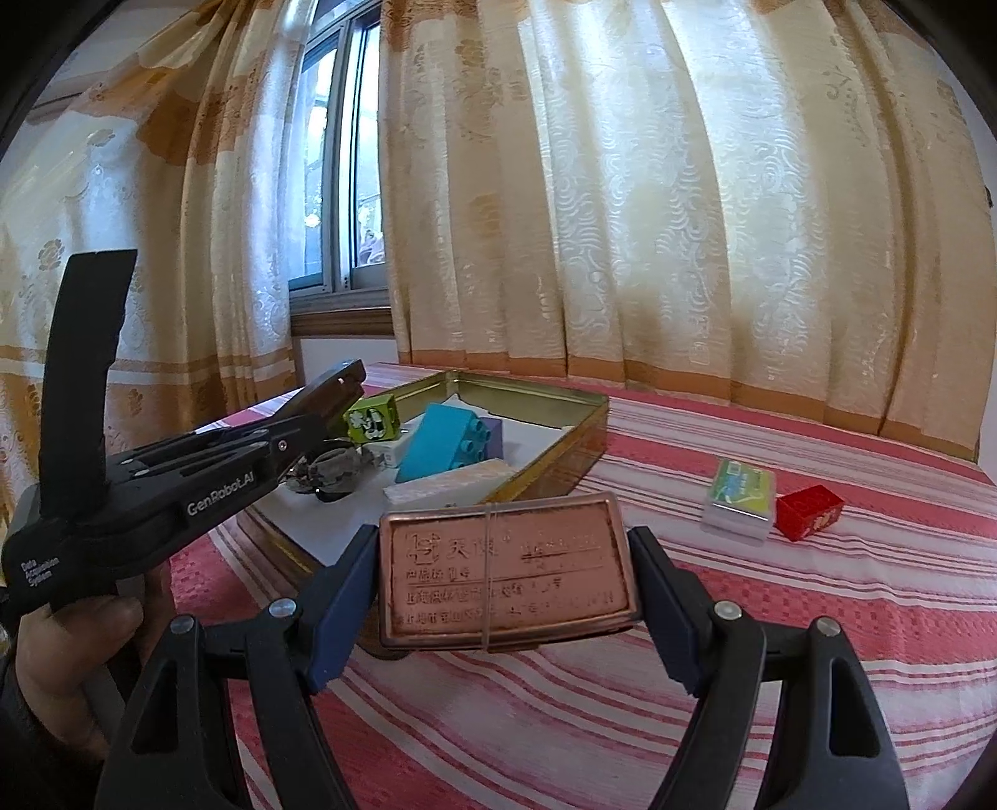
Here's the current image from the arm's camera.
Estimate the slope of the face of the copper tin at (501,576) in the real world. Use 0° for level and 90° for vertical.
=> 30 deg
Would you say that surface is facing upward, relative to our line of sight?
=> yes
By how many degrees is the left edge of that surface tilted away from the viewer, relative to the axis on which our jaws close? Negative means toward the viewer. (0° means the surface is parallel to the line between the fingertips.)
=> 3
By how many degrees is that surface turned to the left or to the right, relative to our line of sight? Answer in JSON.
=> {"direction": "left", "degrees": 3}
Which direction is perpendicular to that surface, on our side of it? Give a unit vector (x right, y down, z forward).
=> [-0.05, -0.65, -0.75]
